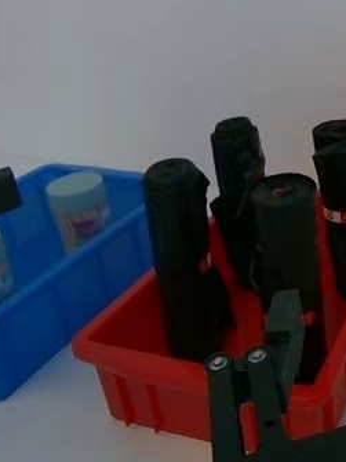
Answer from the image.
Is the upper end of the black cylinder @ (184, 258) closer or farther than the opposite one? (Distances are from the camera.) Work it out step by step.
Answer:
Ends: upper (167, 159); lower (203, 361)
Axis, lower to upper (right, down, forward): [-0.17, -0.84, -0.52]
Result: Closer
